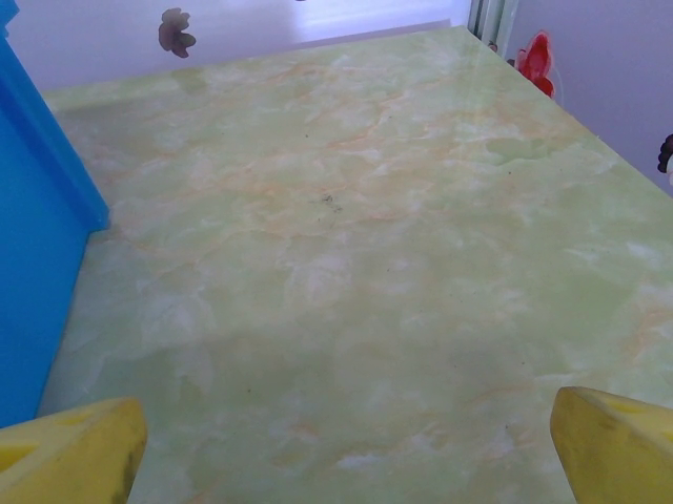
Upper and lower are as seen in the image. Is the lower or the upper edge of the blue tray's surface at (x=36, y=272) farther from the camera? The upper edge
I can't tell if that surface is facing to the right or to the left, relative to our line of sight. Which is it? To the right
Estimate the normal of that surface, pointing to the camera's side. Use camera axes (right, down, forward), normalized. (0.98, -0.13, 0.17)
